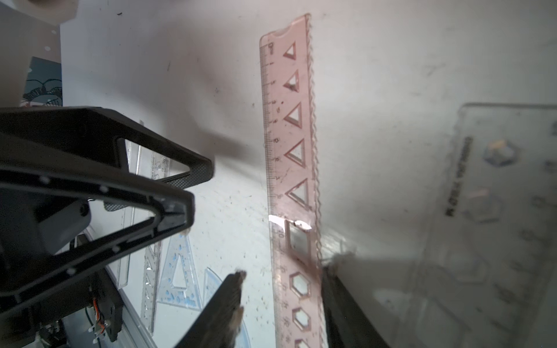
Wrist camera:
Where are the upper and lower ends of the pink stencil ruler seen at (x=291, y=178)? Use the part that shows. (x=280, y=17) and (x=302, y=347)
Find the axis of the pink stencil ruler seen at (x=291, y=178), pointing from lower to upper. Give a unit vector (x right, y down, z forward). x=-0.07, y=-1.00, z=-0.06
